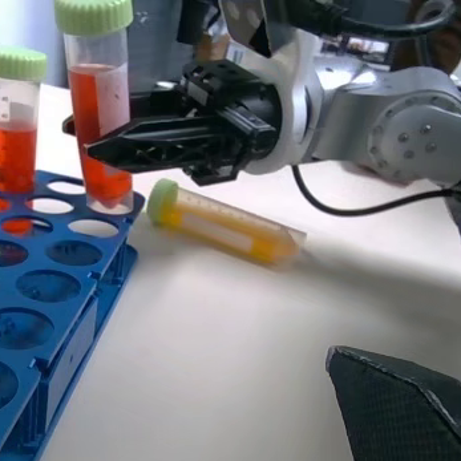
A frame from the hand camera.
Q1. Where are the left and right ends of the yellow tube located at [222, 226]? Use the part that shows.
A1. [149, 198] and [297, 255]

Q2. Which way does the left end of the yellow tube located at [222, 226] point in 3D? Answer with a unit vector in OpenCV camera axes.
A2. (-0.91, -0.37, 0.17)

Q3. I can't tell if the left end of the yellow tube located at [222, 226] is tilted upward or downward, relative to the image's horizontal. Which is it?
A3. Upward.

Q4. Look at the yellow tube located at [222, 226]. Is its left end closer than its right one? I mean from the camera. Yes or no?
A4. No.

